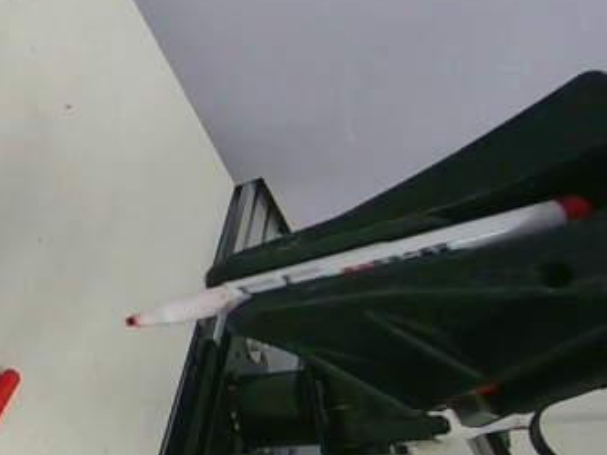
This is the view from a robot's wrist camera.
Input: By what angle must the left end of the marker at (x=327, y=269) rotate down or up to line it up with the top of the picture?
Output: Turn it up by 15°.
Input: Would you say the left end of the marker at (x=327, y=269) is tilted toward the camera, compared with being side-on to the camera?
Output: Yes.
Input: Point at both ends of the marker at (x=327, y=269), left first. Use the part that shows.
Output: (x=126, y=321) and (x=589, y=201)
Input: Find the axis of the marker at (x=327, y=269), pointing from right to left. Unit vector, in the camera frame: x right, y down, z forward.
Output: x=-0.90, y=0.28, z=-0.32
